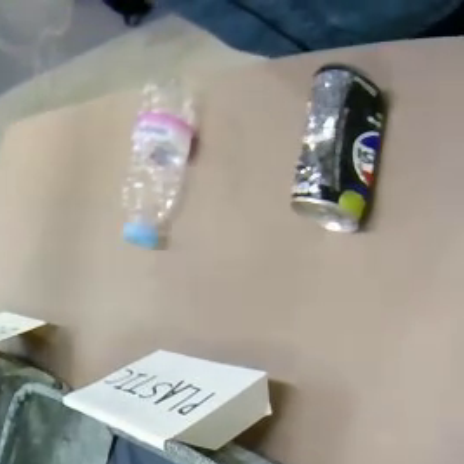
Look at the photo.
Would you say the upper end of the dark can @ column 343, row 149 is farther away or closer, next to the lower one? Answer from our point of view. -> farther away
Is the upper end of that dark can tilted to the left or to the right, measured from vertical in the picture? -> right
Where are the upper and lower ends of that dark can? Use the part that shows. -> column 356, row 69 and column 325, row 228
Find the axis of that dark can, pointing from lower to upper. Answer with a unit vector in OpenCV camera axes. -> (0.30, -0.92, 0.24)
